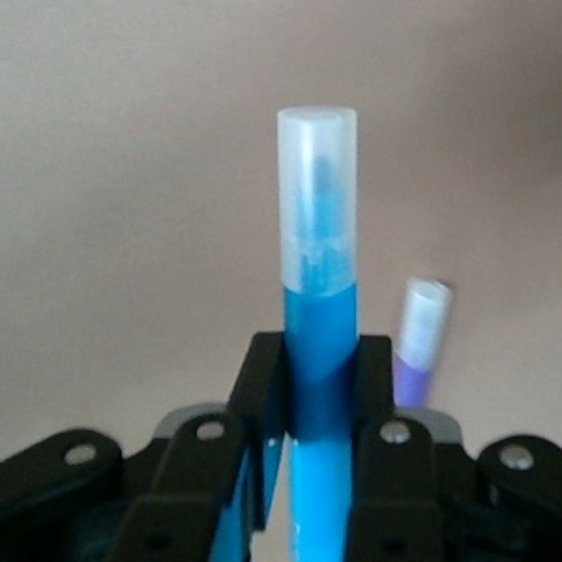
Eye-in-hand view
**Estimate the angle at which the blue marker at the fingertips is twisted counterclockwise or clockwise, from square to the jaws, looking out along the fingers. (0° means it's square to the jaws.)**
0 degrees

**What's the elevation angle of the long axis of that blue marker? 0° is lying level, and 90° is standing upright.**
12 degrees

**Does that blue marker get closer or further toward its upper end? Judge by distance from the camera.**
closer

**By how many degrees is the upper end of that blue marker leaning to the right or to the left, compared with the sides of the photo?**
1 degree left

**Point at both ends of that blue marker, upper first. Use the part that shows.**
(316, 107) and (326, 561)

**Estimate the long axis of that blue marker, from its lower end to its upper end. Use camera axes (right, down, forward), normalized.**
[-0.04, -0.92, -0.38]

